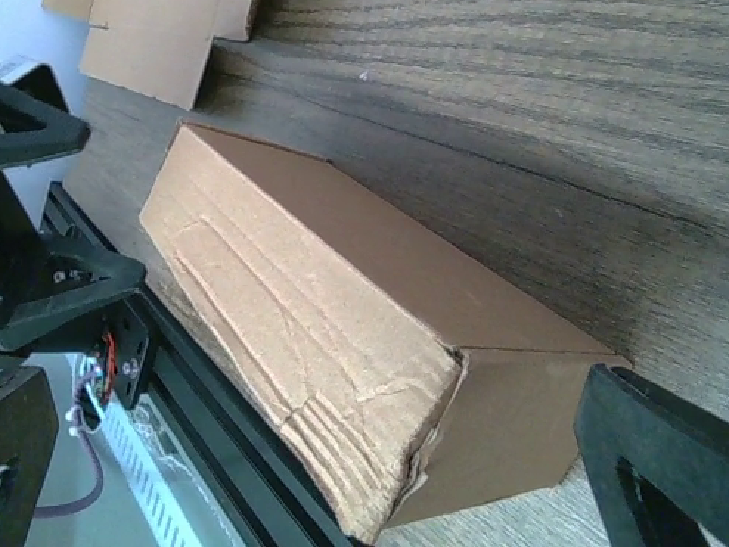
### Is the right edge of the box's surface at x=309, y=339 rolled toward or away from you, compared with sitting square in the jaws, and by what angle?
toward me by 44 degrees

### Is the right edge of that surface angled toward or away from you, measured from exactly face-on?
toward me

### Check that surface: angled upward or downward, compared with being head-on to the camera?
upward

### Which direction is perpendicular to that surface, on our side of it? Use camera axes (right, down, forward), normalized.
[-0.64, -0.22, -0.74]

